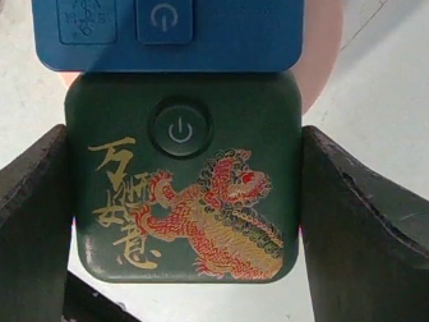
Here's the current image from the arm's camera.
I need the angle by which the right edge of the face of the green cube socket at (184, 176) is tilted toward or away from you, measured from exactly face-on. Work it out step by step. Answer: Normal (right, down, forward): (0.01, 0.42, -0.91)
Result: 3 deg toward.
